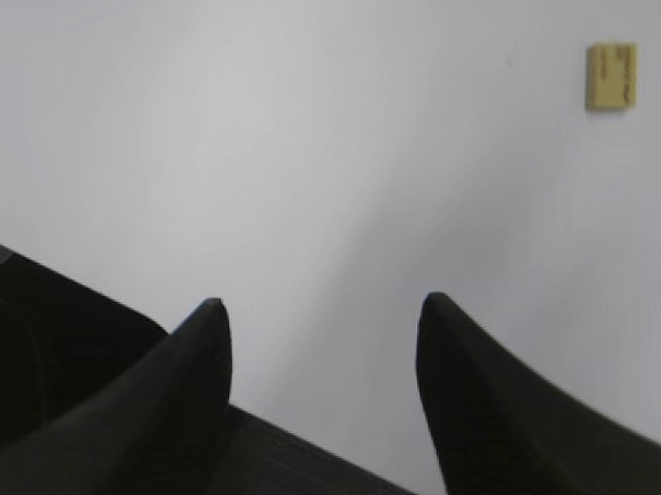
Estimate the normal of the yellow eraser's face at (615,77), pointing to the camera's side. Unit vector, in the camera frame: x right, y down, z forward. [0.00, 0.16, -0.99]
